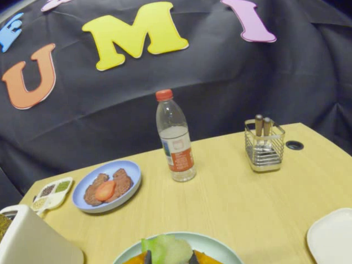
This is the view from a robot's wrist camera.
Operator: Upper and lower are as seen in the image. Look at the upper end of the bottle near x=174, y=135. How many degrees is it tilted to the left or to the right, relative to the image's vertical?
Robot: 12° to the left
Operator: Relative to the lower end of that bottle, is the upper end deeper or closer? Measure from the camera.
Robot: Closer
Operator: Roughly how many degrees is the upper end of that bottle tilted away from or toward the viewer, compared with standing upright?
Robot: 7° away from the viewer
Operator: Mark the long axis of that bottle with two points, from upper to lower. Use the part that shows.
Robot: x=164, y=89 and x=183, y=181
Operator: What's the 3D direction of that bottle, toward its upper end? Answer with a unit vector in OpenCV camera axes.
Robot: x=-0.17, y=-0.96, z=-0.24
